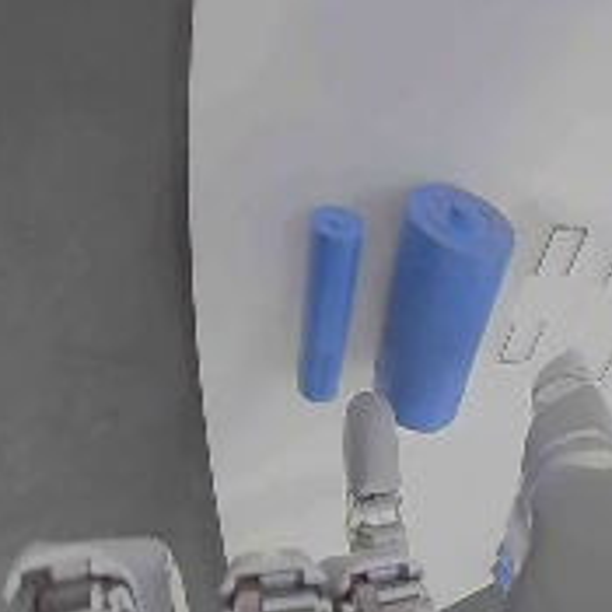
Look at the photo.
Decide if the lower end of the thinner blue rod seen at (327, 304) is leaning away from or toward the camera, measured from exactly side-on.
away
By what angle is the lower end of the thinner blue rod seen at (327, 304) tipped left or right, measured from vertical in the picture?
7° left
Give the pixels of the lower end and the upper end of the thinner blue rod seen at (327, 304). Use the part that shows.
(317, 401) and (339, 207)
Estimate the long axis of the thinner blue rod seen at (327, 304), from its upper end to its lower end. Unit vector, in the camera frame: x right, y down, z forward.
(-0.08, 0.80, 0.59)
